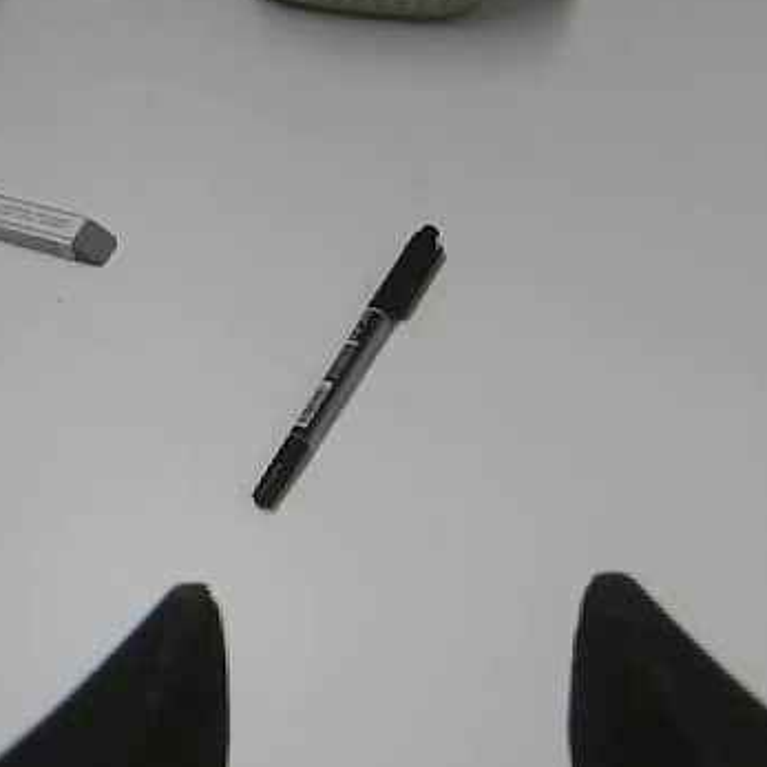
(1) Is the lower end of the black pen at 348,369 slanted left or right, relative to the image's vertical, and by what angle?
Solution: Left by 33 degrees
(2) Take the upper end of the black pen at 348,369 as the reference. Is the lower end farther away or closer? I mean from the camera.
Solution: Closer
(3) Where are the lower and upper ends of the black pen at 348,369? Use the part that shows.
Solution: 258,505 and 438,230
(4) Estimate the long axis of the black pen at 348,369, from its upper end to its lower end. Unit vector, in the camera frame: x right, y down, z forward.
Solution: (-0.47, 0.75, -0.47)
